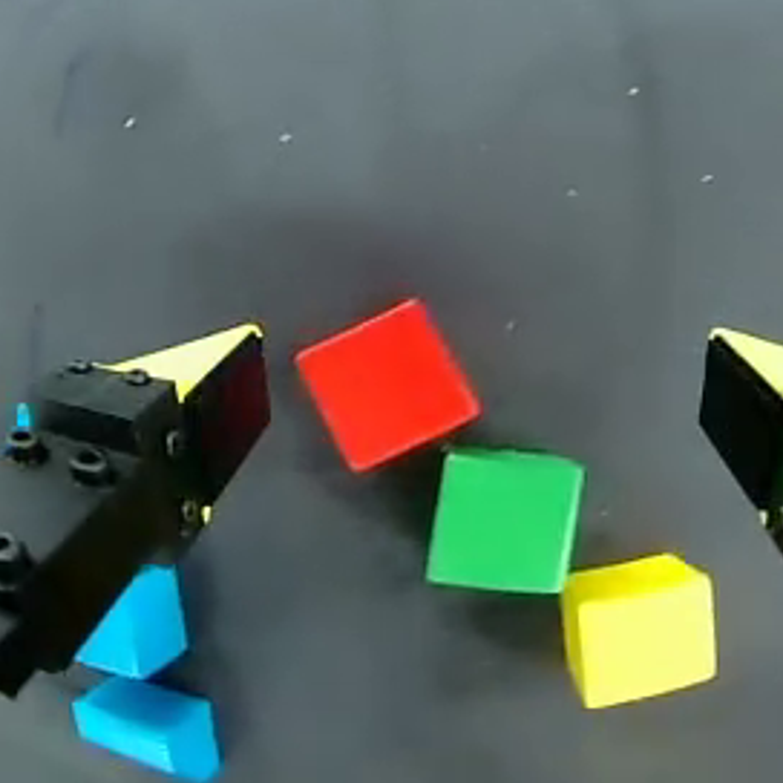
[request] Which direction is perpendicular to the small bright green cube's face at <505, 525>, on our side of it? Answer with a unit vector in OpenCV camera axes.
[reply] [-0.11, -0.01, -0.99]
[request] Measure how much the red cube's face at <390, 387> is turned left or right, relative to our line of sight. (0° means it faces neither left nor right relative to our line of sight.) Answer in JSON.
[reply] {"direction": "left", "degrees": 7}
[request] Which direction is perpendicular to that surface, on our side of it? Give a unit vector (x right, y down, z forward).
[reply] [-0.13, -0.01, -0.99]
